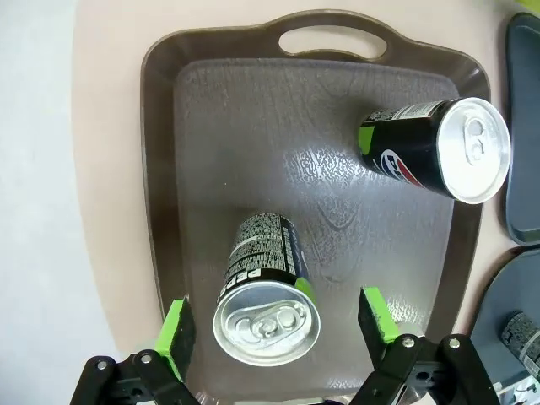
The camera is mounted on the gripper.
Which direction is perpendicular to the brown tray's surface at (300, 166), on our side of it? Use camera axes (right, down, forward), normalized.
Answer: x=0.03, y=0.24, z=-0.97
